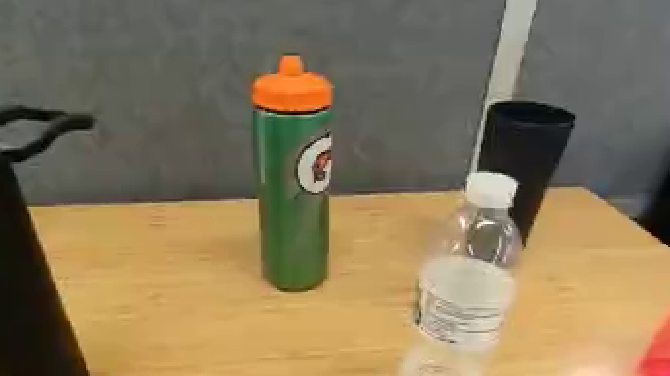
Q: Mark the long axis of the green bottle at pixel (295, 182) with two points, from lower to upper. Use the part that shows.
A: (300, 291) and (289, 55)
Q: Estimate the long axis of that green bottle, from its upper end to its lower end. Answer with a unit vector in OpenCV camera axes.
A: x=-0.01, y=0.93, z=0.38
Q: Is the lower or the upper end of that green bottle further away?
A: lower
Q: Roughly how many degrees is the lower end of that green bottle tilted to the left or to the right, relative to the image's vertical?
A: 3 deg right
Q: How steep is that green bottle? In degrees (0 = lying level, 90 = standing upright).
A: 88 deg
